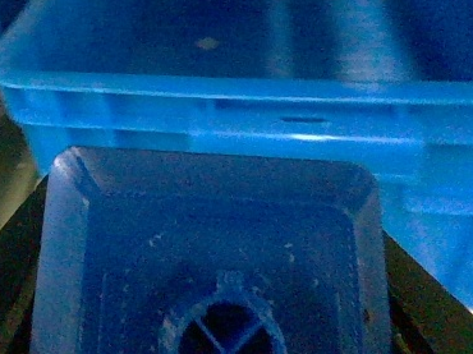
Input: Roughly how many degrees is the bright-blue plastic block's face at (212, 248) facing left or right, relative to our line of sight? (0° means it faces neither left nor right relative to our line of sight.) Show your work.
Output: Normal (right, down, forward): x=0.14, y=-0.02, z=-0.99
Result: 6° right
